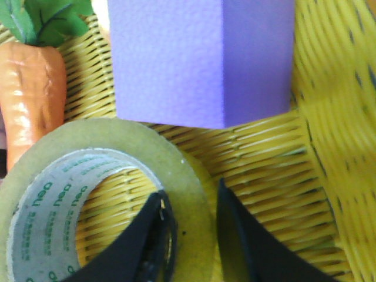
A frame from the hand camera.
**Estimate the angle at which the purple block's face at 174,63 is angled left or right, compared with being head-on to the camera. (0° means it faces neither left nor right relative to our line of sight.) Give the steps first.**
Normal (right, down, forward): (-0.55, 0.19, -0.81)
Result: Left by 36°.

